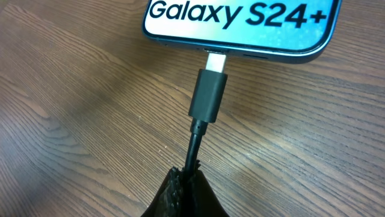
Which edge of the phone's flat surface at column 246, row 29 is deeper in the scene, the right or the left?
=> left
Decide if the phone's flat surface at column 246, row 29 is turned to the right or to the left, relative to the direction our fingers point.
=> left
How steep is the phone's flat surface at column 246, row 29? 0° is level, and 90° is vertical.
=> 10°
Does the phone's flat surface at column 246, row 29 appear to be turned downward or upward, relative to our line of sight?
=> up
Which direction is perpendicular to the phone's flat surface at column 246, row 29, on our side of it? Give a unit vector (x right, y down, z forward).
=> (-0.37, -0.14, -0.92)
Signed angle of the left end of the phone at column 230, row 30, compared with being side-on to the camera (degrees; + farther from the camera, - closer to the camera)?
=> 20
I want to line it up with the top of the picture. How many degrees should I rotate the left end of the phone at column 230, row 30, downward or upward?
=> turn it down by 4°
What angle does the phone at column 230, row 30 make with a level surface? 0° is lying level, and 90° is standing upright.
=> 0°
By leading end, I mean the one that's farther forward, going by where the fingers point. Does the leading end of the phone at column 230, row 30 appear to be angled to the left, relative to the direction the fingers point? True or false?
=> true
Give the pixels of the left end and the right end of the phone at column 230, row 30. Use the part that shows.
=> column 142, row 24 and column 331, row 37
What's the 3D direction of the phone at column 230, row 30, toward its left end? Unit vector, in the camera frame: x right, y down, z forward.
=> (-0.89, -0.23, 0.39)
